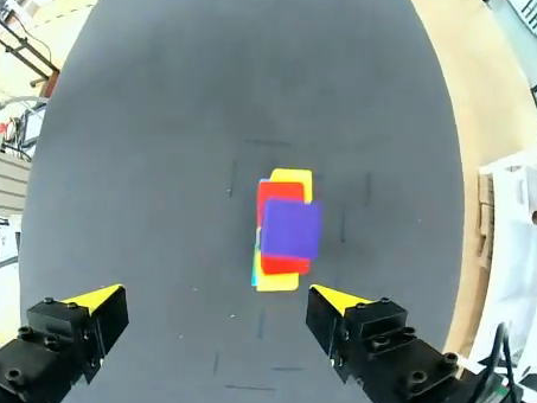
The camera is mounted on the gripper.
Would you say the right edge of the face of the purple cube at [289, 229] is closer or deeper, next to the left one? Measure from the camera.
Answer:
deeper
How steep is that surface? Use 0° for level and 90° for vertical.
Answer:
3°
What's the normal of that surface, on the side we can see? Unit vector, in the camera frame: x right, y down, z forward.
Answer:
x=0.10, y=-0.14, z=-0.99
